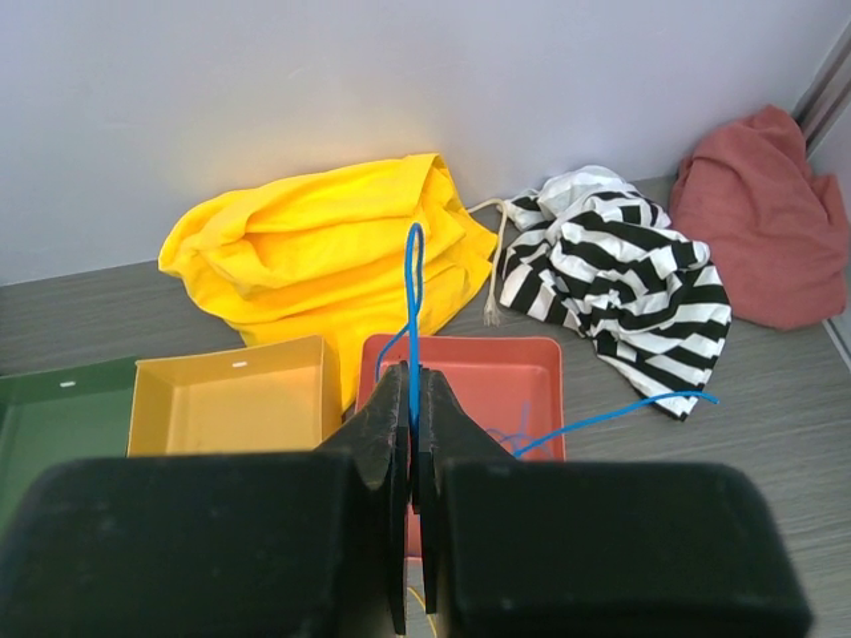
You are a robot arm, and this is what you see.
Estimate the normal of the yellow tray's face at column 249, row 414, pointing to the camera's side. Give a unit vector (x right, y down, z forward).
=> [-0.12, -0.42, -0.90]
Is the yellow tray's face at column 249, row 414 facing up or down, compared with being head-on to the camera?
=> up
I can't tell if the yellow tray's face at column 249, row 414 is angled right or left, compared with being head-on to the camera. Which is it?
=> left
